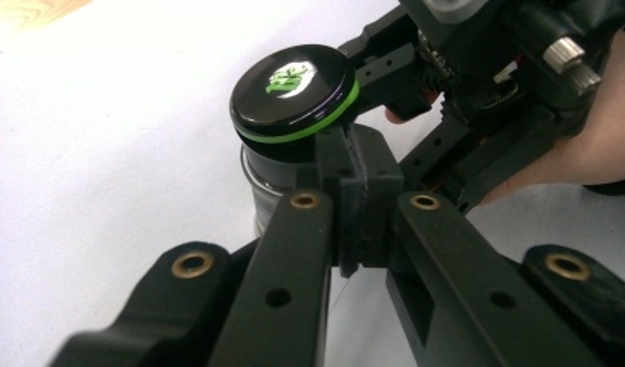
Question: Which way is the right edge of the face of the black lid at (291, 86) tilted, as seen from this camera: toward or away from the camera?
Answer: toward

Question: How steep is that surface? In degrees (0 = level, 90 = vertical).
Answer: 13 degrees

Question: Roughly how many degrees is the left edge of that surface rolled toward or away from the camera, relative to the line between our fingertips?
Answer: away by 7 degrees

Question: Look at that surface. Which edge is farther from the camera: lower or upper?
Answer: upper

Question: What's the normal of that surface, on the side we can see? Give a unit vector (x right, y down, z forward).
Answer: [-0.14, -0.53, -0.84]

